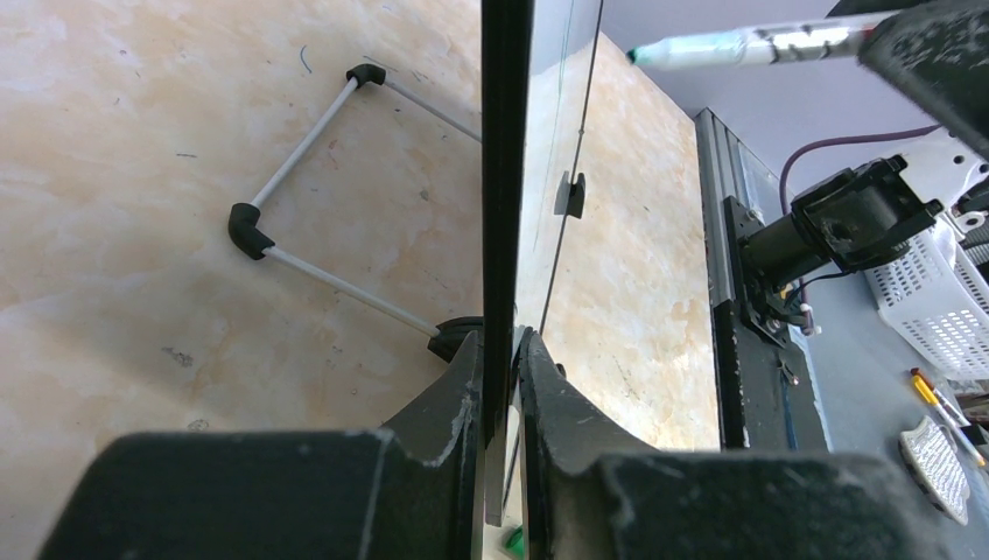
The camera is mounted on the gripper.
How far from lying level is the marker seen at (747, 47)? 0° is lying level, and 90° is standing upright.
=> 38 degrees
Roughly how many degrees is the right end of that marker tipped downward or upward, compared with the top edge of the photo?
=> 6 degrees up
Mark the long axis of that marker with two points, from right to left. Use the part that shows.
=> (893, 31) and (626, 59)
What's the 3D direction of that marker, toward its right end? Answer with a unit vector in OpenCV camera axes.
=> [0.99, -0.12, 0.01]
